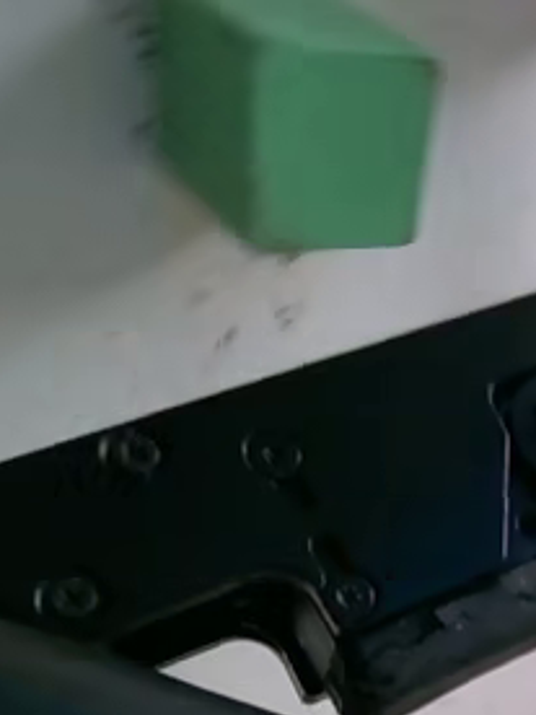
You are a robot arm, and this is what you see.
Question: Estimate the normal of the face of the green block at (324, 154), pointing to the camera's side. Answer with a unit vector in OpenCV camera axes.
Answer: (0.42, 0.47, -0.78)

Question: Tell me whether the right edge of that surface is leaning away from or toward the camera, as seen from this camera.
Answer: Away from the camera

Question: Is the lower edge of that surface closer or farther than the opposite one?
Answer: Farther

